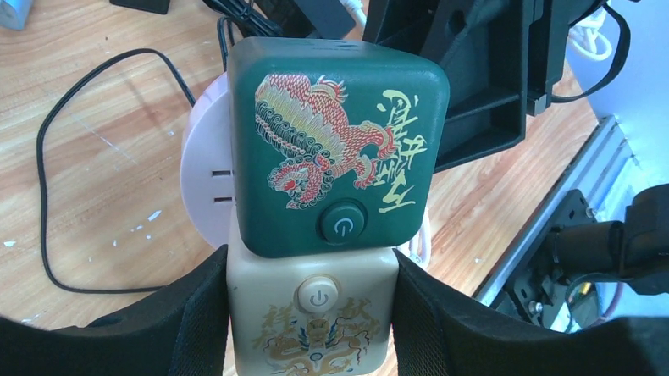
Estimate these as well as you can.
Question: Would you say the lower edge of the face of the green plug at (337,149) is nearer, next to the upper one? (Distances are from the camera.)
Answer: No

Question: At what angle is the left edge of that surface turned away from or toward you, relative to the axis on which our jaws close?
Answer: Toward me by 10°

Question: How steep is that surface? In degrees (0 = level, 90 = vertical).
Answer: 39°

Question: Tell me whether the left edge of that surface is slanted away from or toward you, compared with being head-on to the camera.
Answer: Toward me

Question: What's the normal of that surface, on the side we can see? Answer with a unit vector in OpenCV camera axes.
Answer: (0.21, 0.35, -0.91)

